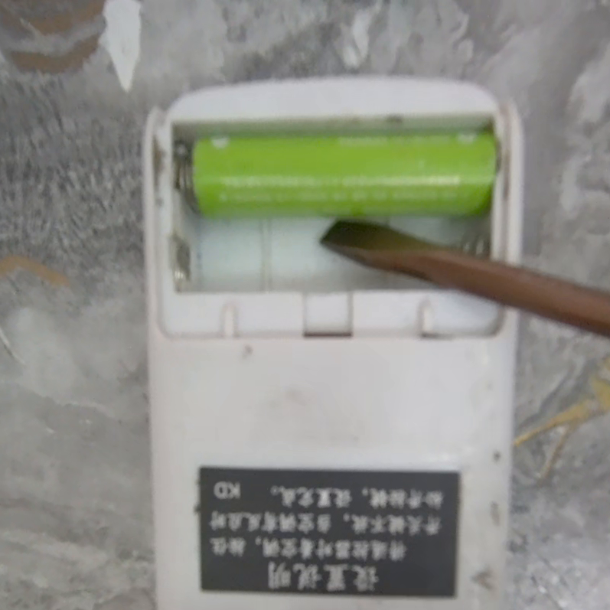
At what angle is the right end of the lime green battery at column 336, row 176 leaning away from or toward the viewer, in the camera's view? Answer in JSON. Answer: {"direction": "toward", "degrees": 5}
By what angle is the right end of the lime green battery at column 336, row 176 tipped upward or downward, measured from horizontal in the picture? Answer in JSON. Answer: {"direction": "up", "degrees": 1}
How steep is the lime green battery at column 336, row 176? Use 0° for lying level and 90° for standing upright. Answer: 2 degrees
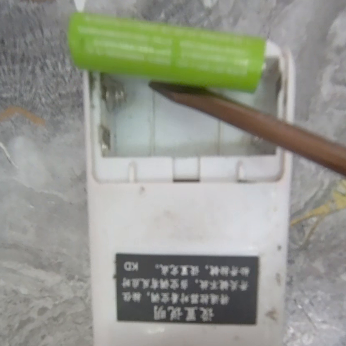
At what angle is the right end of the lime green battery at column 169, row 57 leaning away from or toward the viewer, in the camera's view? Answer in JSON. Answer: {"direction": "toward", "degrees": 6}
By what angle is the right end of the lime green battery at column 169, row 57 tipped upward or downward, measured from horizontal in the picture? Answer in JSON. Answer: {"direction": "down", "degrees": 11}
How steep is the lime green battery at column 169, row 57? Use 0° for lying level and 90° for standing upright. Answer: 4 degrees
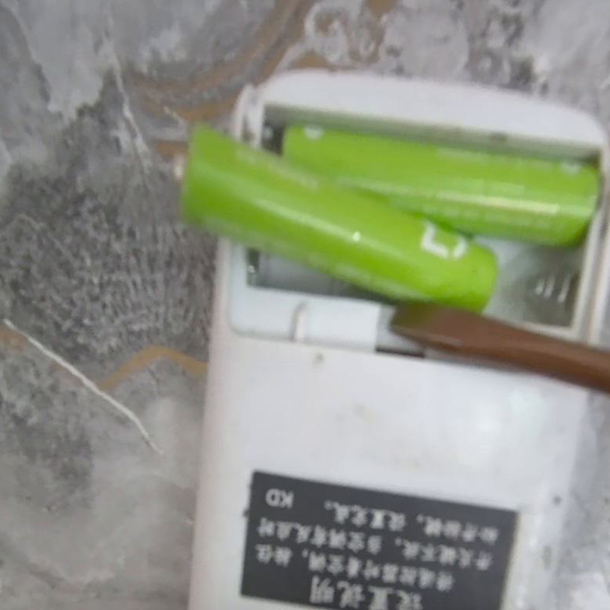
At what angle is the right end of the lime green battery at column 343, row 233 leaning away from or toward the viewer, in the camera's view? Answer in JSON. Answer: {"direction": "away", "degrees": 12}
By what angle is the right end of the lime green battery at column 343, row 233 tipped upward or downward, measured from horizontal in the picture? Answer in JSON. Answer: {"direction": "down", "degrees": 20}
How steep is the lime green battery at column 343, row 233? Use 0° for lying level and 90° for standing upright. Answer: 17 degrees
